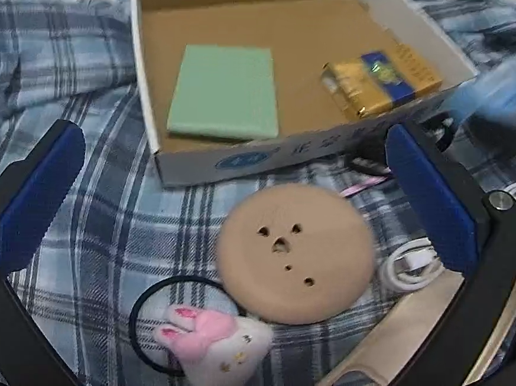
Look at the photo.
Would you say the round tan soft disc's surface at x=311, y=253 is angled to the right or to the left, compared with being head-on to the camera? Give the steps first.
Normal (right, down, forward): [0.10, -0.49, -0.87]
Result: to the right

